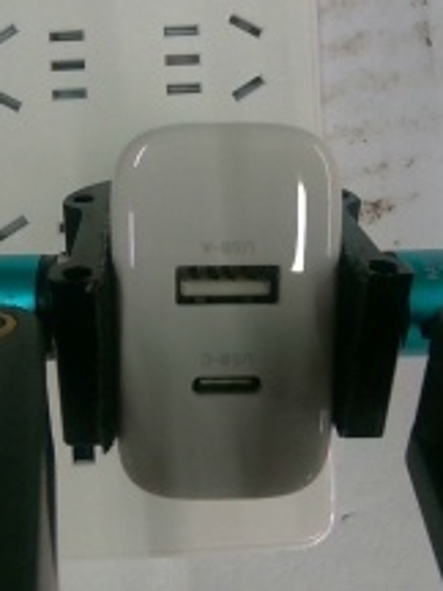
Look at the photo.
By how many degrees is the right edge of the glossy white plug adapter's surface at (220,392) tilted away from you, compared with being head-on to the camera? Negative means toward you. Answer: 4
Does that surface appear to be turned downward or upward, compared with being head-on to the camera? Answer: down
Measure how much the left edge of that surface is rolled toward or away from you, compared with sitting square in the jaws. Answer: 2° away
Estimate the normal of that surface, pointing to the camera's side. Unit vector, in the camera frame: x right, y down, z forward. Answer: x=0.07, y=0.28, z=-0.96
